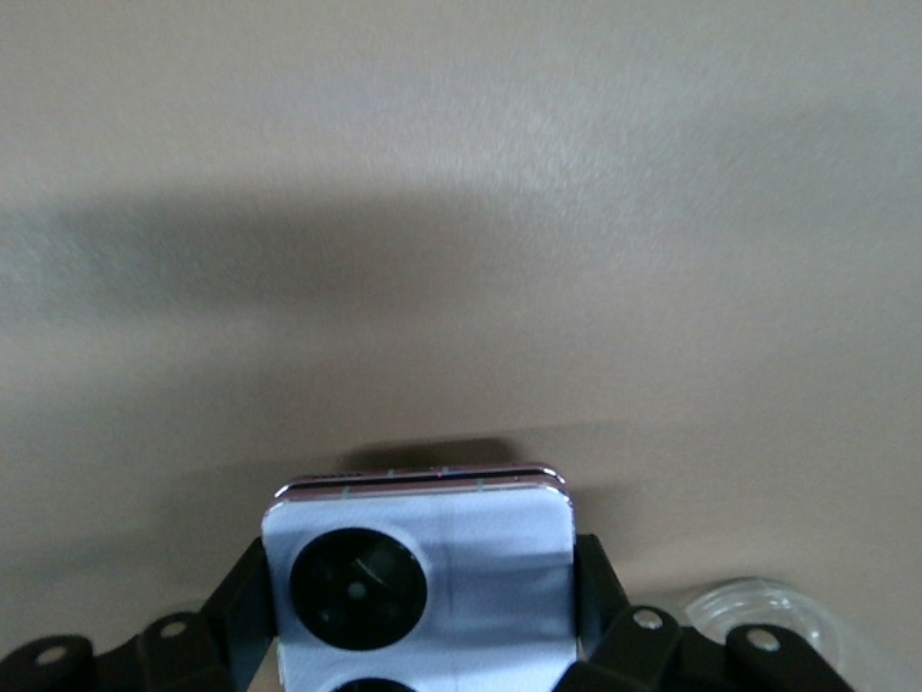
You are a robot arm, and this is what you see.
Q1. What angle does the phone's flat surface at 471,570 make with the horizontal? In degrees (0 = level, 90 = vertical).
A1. 8 degrees

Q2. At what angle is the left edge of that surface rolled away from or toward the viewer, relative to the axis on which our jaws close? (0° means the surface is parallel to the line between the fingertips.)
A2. 0 degrees

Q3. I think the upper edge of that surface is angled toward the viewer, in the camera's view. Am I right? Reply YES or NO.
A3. YES

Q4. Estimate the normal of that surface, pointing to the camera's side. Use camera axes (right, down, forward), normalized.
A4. x=0.00, y=0.09, z=-1.00

